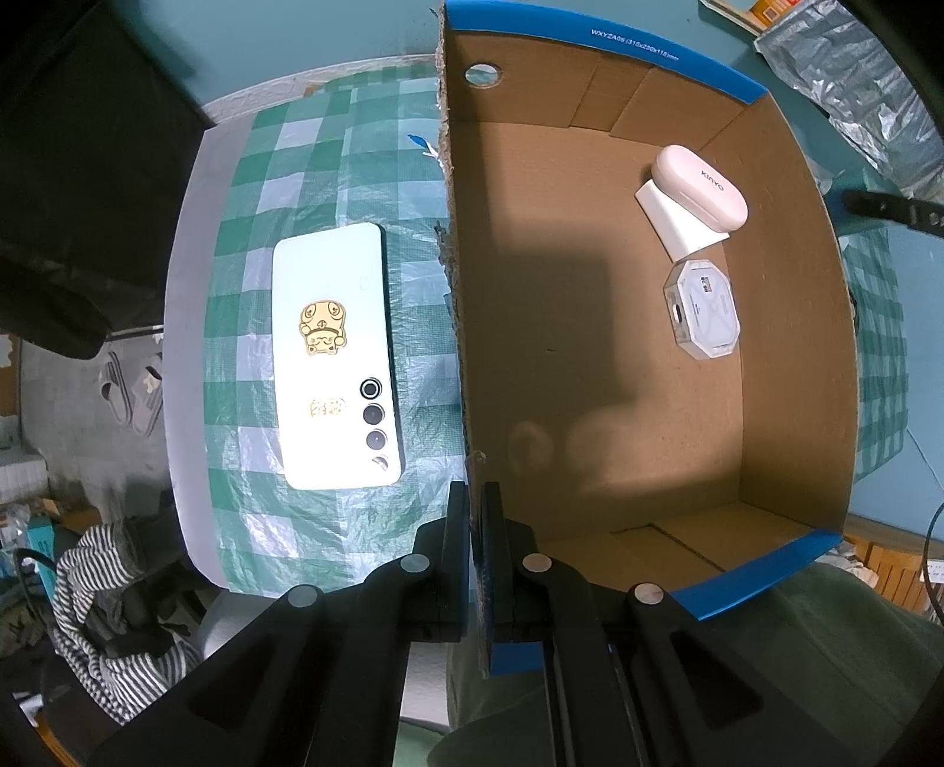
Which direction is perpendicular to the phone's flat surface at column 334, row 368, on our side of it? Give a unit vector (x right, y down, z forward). (0.05, -0.02, -1.00)
